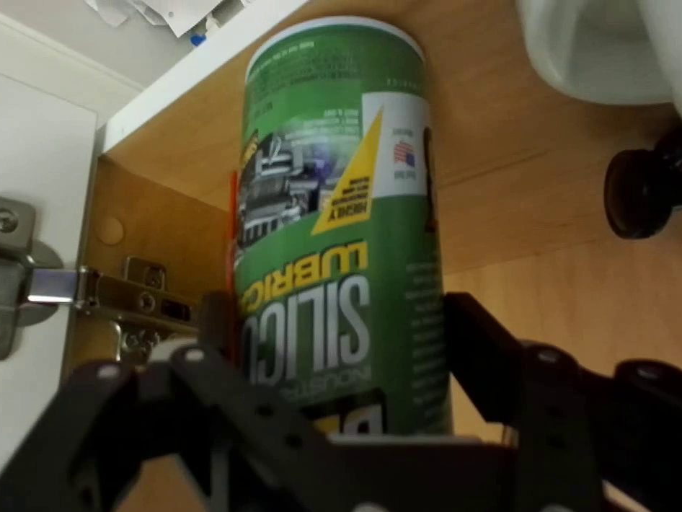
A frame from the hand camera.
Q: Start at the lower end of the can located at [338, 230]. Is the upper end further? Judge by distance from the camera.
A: yes
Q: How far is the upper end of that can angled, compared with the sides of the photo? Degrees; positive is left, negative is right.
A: 4
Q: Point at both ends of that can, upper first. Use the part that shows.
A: [324, 17] and [352, 436]
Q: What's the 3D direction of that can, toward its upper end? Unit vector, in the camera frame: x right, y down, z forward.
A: [-0.06, -0.95, 0.31]
